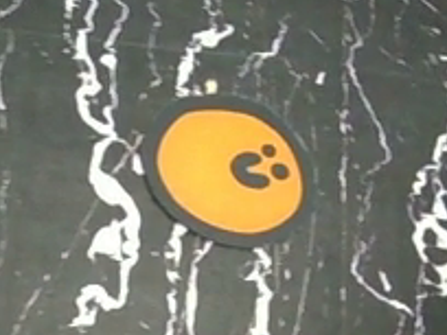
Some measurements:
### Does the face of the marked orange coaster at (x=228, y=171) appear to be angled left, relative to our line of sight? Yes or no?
No

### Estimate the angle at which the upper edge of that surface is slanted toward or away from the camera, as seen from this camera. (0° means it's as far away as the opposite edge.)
27° away

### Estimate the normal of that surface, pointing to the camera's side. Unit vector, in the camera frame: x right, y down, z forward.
[0.33, -0.44, -0.84]

